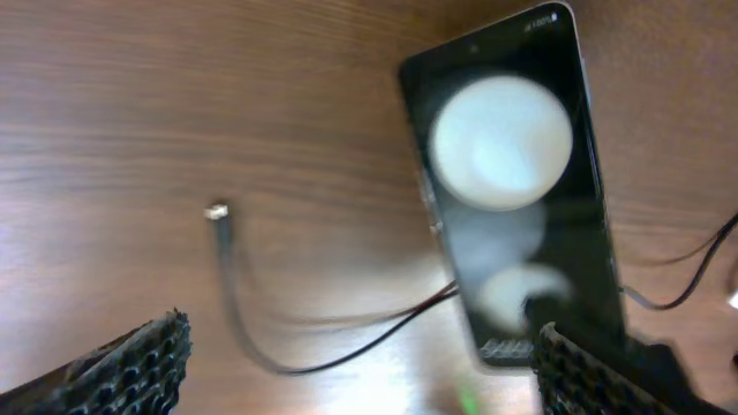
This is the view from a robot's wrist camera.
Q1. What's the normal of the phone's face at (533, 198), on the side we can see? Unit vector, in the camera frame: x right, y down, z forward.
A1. [-0.28, 0.37, -0.88]

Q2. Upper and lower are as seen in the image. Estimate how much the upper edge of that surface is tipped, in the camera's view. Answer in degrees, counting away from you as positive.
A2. -21

